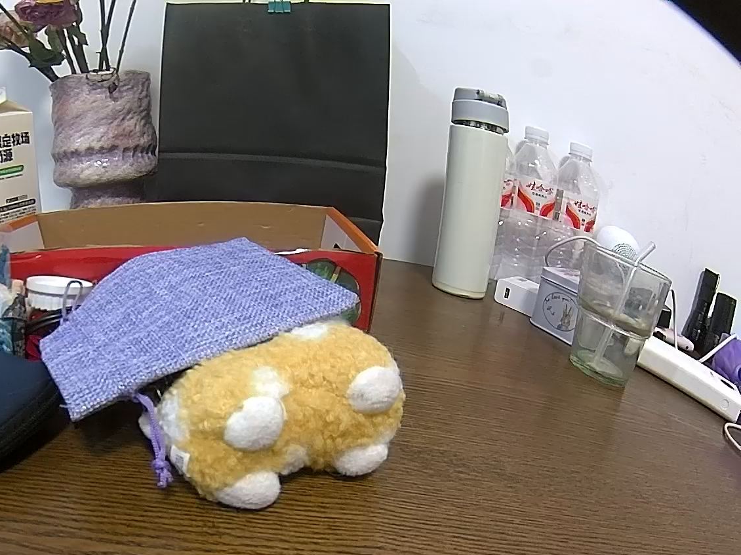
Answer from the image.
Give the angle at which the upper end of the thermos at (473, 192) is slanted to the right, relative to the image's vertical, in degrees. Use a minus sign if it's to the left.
7
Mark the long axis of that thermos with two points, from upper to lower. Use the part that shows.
(483, 89) and (456, 296)
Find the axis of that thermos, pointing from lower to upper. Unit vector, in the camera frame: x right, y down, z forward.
(0.15, -0.97, -0.20)
